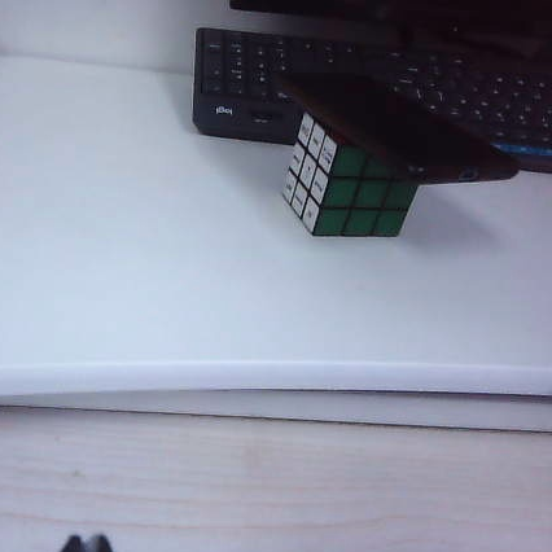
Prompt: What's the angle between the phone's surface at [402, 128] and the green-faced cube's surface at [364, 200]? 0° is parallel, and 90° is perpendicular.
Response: 88 degrees

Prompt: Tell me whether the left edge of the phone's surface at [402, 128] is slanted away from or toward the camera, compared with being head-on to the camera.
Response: toward the camera

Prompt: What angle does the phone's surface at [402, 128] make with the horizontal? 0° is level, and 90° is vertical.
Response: 1 degree

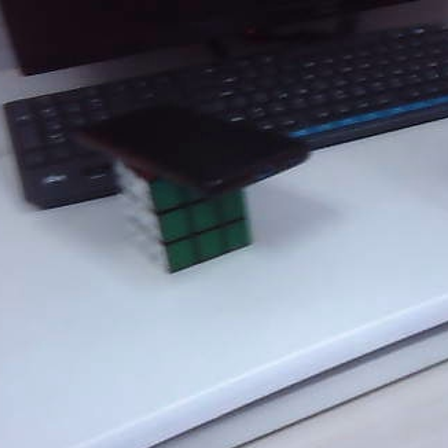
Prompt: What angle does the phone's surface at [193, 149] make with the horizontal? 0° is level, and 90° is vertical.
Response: 1 degree

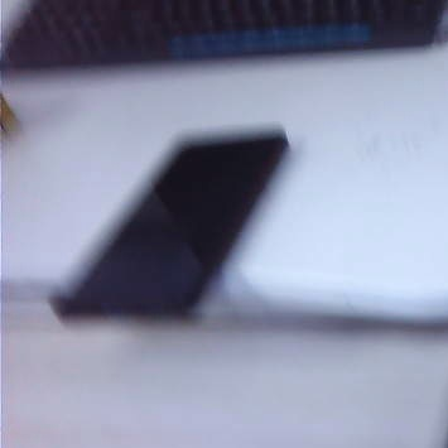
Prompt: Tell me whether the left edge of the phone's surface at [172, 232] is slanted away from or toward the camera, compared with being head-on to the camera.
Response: away from the camera

